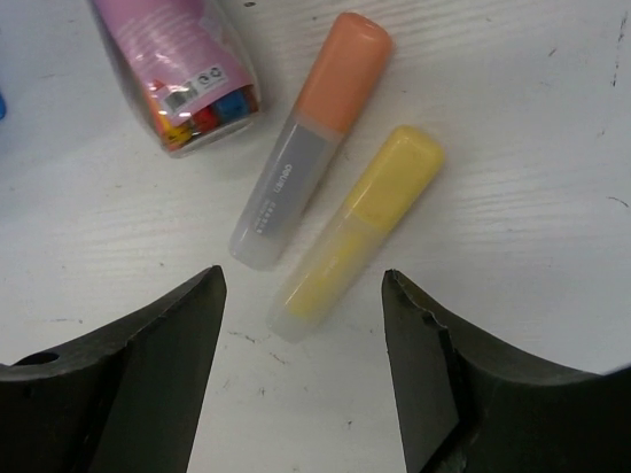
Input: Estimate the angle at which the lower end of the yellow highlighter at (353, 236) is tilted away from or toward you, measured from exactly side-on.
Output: Away by 29°.
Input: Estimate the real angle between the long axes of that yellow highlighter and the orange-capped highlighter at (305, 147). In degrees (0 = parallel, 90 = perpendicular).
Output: 3°.
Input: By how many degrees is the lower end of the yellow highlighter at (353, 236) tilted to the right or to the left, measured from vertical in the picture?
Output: Left by 37°.
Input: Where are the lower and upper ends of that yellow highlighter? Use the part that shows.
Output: (279, 336) and (428, 135)
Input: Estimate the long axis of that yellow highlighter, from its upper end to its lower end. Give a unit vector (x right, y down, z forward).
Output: (-0.49, 0.71, 0.50)
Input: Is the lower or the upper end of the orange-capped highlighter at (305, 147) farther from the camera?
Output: Lower.
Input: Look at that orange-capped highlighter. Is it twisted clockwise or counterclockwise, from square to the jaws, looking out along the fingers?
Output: CW.
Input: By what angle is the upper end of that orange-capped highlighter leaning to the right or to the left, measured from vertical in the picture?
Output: Right by 28°.
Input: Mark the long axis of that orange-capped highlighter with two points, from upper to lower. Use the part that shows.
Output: (373, 22) and (243, 263)
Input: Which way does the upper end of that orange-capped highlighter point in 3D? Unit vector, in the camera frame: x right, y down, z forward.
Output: (0.46, -0.75, -0.48)
